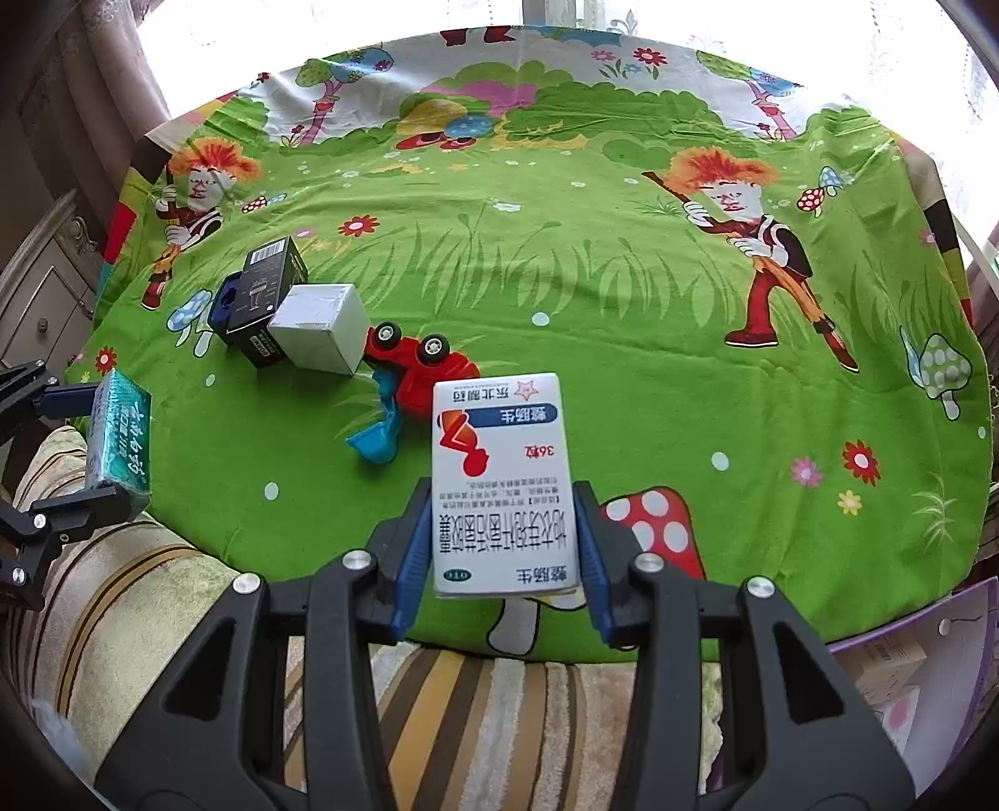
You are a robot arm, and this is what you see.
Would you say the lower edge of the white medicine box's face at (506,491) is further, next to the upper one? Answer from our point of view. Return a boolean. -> False
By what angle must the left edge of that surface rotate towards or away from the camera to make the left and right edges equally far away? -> Turn it 6 degrees towards the camera.
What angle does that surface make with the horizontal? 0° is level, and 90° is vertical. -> 5 degrees.
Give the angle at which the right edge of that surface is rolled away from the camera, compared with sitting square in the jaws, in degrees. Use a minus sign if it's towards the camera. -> -6
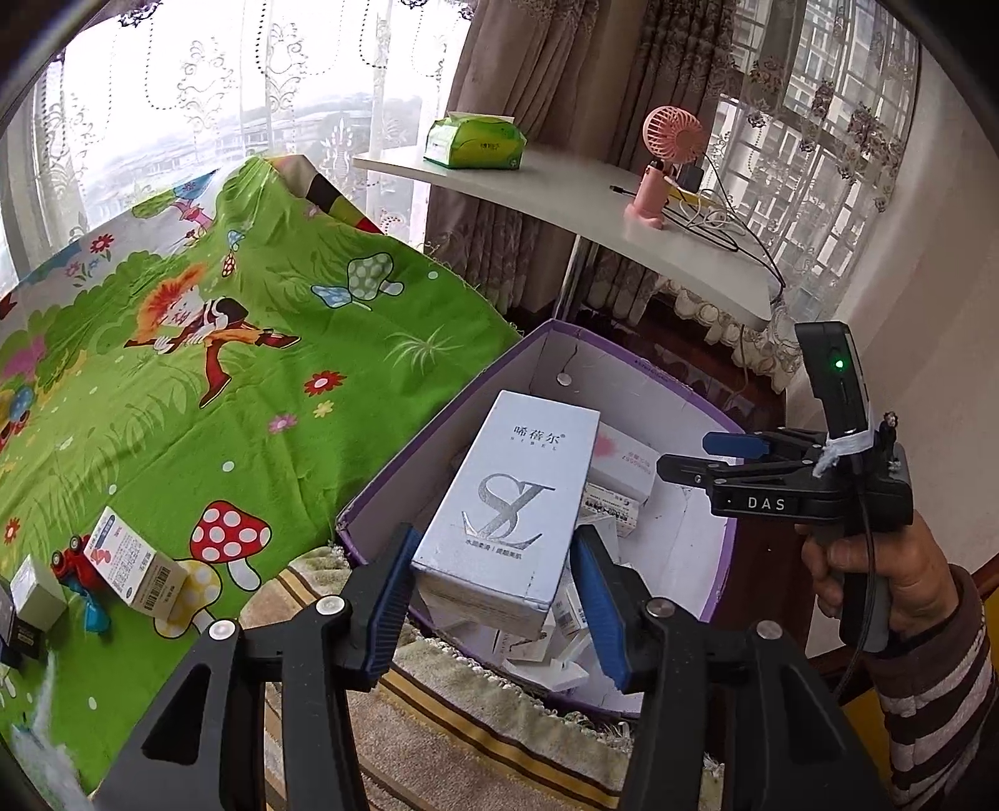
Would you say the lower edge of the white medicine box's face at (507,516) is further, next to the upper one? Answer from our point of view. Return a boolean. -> False
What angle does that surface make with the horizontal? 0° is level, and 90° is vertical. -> 9 degrees.
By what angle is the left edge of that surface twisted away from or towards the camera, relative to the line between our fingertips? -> 0 degrees.
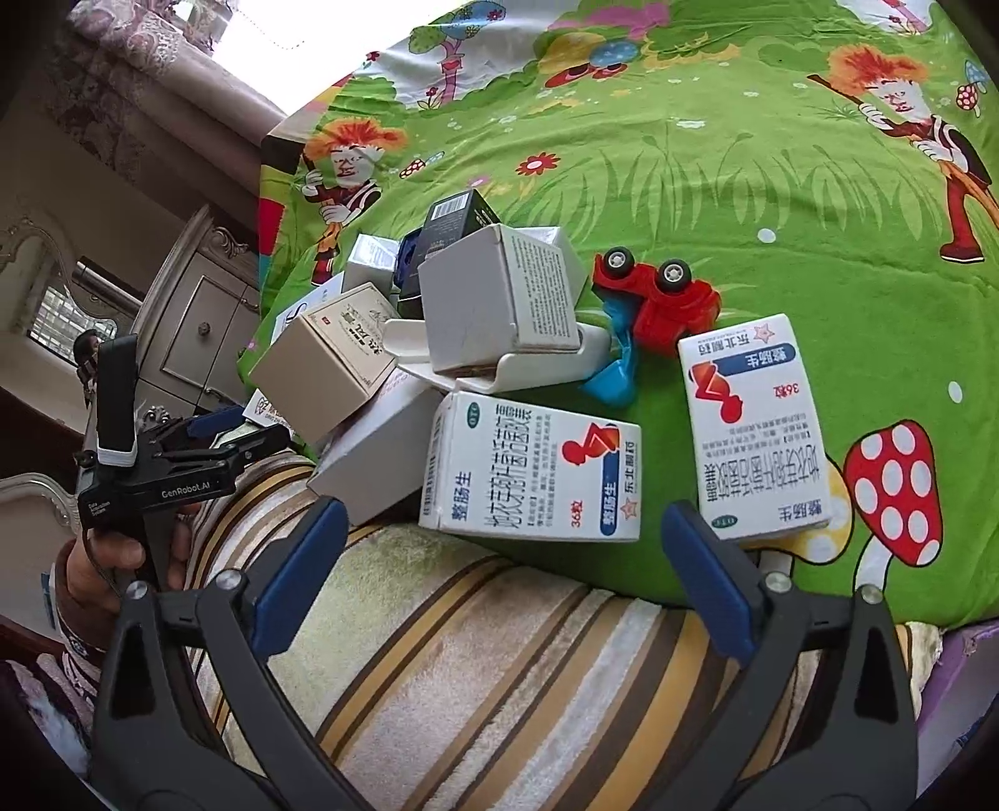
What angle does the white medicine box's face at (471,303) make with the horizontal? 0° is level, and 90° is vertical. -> 26 degrees.
